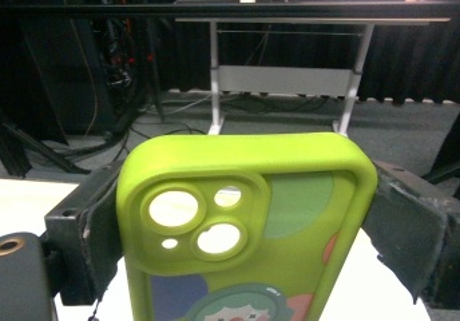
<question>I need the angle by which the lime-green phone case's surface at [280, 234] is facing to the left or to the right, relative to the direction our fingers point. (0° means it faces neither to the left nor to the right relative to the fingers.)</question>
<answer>8 deg to the right</answer>
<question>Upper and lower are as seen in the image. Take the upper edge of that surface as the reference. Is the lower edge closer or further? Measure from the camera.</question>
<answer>further</answer>
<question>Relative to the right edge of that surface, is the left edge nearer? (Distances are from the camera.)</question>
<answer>yes</answer>
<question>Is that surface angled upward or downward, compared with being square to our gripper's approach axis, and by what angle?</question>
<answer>9 deg downward</answer>
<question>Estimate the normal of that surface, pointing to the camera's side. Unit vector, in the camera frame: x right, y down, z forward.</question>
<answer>[0.18, 0.45, -0.87]</answer>
